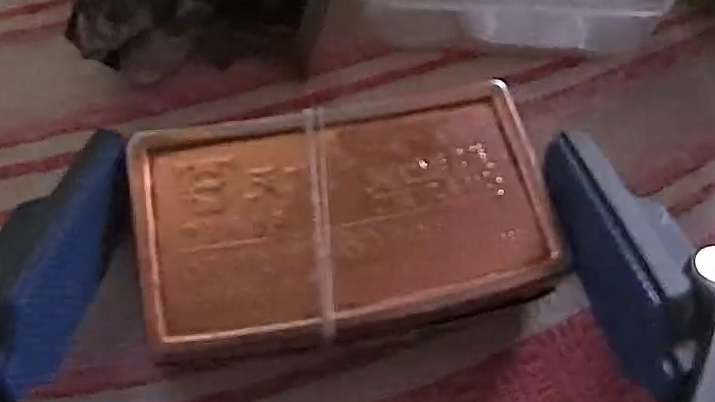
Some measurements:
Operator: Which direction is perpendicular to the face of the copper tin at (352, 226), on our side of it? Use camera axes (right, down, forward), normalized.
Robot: x=0.07, y=-0.38, z=-0.92
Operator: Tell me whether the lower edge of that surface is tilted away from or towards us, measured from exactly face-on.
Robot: Towards us.
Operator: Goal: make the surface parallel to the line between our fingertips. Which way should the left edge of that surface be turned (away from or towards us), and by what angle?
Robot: Turn it away from us by 2°.
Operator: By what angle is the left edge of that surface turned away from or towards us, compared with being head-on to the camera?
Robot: Towards us by 4°.
